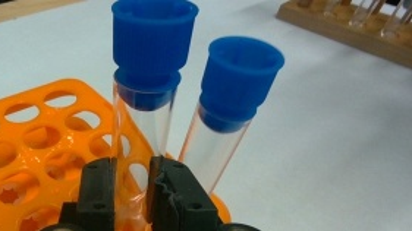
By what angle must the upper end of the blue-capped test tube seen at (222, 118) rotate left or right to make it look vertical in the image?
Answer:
Turn it left by 23 degrees
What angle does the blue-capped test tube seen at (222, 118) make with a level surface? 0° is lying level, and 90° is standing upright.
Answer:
86 degrees
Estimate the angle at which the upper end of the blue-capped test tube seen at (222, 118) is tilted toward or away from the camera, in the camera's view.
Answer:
Toward the camera by 42 degrees
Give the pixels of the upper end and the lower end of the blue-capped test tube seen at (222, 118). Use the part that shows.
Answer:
(255, 39) and (193, 187)
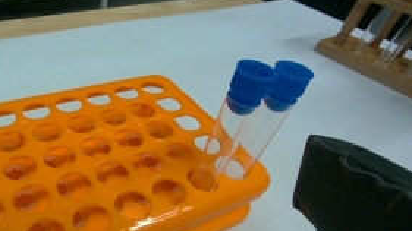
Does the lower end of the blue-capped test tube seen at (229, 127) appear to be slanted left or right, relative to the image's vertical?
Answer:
Left
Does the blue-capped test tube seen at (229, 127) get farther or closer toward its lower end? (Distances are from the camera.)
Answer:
Farther
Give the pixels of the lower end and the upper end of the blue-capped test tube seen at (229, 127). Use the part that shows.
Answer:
(198, 187) and (261, 62)
